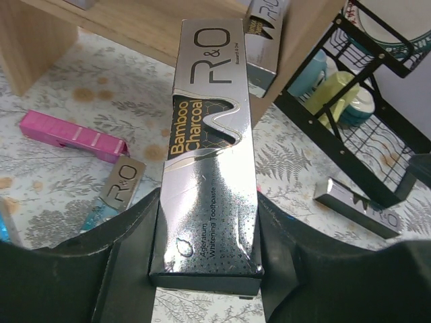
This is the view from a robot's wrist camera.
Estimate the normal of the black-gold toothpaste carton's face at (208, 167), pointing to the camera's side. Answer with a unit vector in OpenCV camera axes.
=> (-0.06, -0.53, -0.85)
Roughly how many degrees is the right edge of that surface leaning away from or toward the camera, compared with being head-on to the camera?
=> Toward the camera by 5 degrees
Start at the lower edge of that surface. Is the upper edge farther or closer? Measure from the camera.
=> Farther
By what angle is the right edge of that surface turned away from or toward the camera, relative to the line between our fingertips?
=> Toward the camera by 4 degrees
